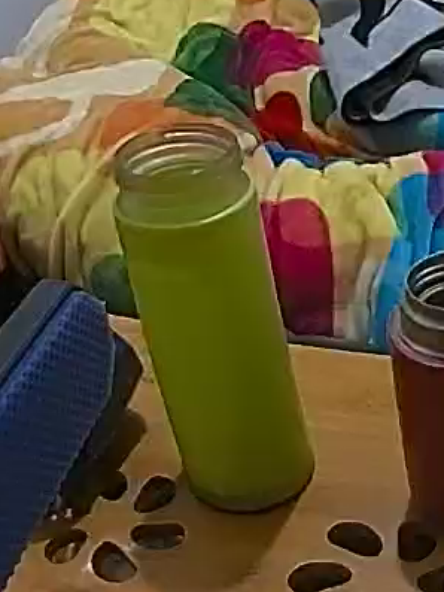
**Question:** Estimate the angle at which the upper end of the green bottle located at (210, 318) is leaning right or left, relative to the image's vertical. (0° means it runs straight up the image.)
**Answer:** Left by 14 deg.

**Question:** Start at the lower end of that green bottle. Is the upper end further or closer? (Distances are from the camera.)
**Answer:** Closer.

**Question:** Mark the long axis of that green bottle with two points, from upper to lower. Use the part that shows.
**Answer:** (167, 125) and (264, 508)

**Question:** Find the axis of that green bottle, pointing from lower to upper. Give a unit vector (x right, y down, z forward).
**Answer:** x=-0.19, y=-0.84, z=-0.52

